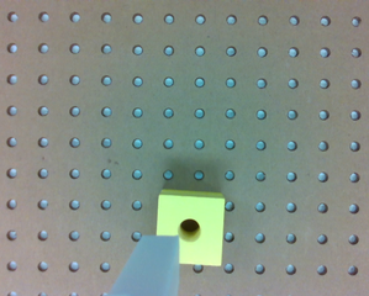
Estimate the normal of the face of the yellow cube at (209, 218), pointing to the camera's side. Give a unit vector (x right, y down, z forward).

(-0.05, 0.02, -1.00)

